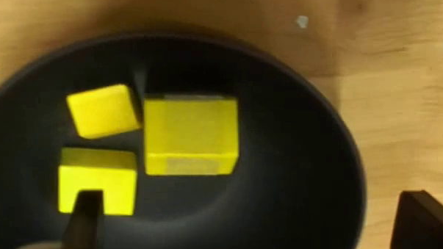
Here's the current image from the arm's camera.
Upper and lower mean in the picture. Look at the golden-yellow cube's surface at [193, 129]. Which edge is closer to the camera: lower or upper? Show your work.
Normal (right, down, forward): [0.13, -0.17, -0.98]
Result: Lower
